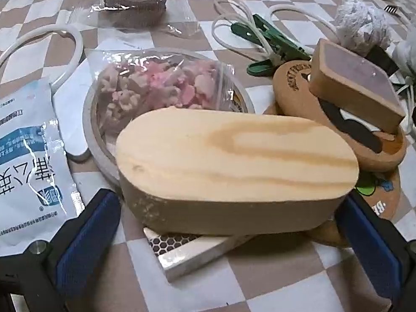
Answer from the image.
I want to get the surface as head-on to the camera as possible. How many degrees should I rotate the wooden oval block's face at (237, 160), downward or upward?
turn it 37° down
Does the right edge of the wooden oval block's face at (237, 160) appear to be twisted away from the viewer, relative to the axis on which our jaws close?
yes
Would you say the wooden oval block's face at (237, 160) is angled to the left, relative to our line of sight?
no
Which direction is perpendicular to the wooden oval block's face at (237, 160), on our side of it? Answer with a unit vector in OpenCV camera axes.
(0.11, -0.61, -0.79)
